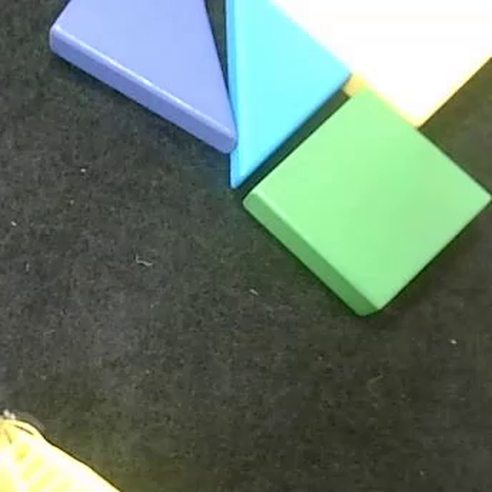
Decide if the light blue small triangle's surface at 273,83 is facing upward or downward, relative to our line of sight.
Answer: Upward.
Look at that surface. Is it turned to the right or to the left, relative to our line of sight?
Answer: To the right.
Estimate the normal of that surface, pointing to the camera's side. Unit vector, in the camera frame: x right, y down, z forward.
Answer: [0.28, -0.24, -0.93]
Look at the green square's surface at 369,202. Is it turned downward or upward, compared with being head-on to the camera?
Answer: Upward.
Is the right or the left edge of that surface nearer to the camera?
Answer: The left edge.
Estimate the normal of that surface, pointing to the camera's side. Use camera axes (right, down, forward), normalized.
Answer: [0.30, -0.23, -0.93]
